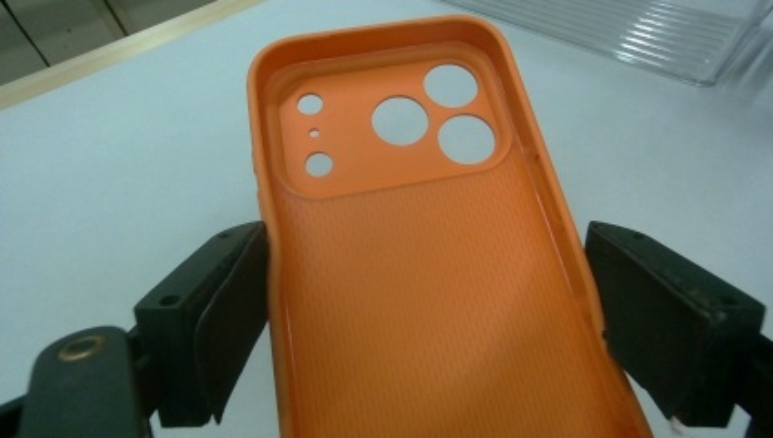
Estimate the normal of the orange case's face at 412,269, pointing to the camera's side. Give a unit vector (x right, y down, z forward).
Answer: x=-0.01, y=-0.33, z=-0.94
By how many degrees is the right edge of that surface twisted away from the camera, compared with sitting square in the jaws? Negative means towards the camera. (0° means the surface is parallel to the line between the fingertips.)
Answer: 0
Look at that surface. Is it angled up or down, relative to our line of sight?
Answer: up
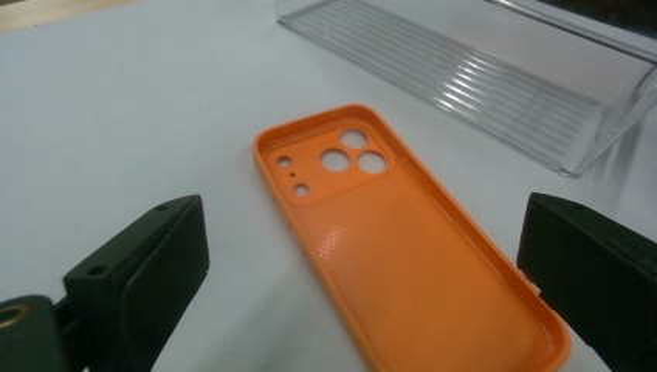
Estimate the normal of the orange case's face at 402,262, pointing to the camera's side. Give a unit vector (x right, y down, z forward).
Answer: x=0.08, y=-0.60, z=-0.80
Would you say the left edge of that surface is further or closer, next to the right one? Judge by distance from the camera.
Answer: closer
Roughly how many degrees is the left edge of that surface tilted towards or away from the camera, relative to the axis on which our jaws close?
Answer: 5° towards
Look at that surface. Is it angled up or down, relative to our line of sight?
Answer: up
